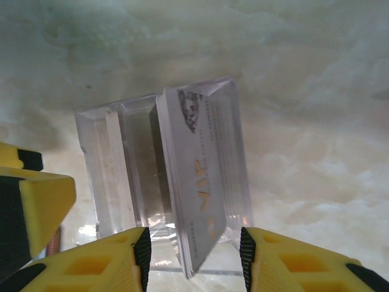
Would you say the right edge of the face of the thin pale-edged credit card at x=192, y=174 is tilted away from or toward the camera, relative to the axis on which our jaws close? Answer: away from the camera
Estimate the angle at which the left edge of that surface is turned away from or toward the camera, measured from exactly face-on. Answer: toward the camera by 60 degrees
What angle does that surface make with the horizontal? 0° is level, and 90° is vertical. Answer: 70 degrees
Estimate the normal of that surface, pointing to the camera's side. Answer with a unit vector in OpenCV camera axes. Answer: [0.87, -0.11, -0.49]
